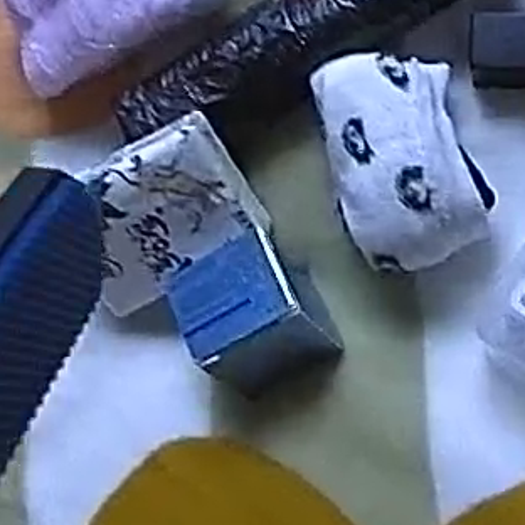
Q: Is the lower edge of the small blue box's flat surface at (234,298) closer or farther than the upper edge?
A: closer
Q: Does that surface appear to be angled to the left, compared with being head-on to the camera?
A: yep
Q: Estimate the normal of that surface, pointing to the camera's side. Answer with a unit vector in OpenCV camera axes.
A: (-0.37, -0.41, -0.83)
